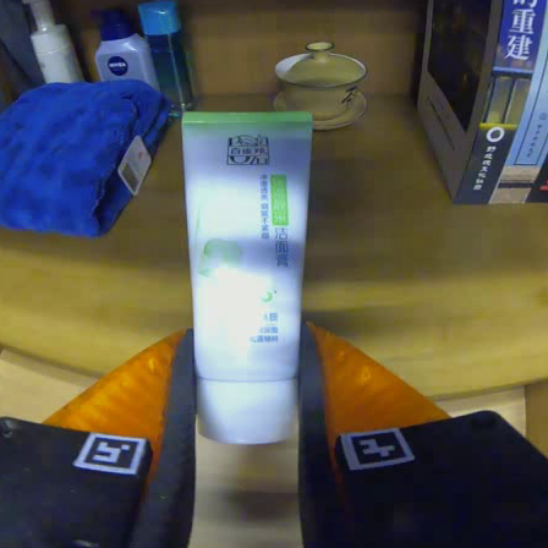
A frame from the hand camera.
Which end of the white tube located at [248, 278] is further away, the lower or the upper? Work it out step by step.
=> Ends: lower [248, 443]; upper [248, 111]
Axis, upper to lower (right, down, forward): x=-0.01, y=0.97, z=0.25
Result: the lower end
